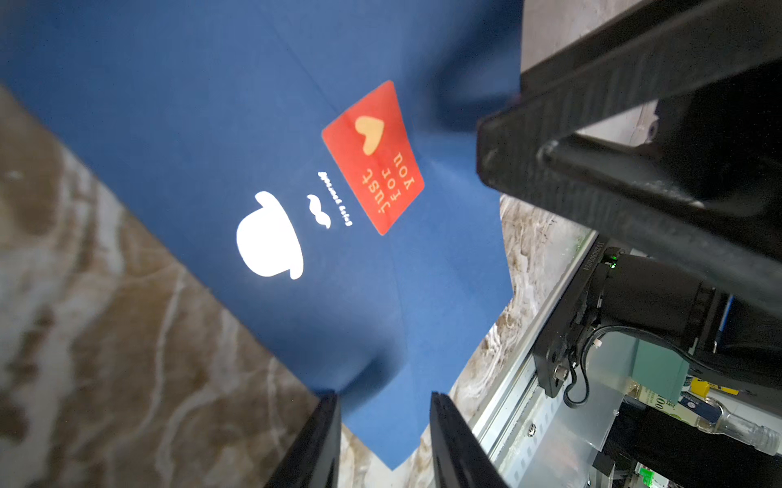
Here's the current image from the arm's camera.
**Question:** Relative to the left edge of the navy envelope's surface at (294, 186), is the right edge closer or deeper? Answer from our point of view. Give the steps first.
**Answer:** Normal (right, down, forward): [0.61, 0.22, -0.76]
Result: Deeper

